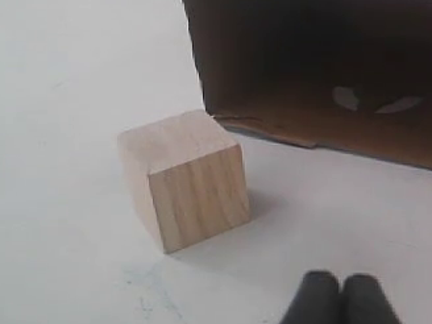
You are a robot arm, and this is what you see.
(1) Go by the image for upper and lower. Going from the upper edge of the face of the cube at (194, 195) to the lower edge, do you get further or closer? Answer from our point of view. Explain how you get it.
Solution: Normal (right, down, forward): (0.44, 0.44, -0.78)
Result: further
